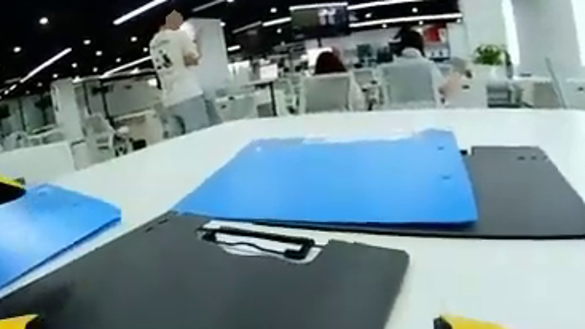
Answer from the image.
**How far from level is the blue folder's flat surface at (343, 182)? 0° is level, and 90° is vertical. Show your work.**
Normal (right, down, forward): (-0.18, -0.92, -0.35)
Up: (-0.10, -0.95, -0.29)
Result: 6 deg

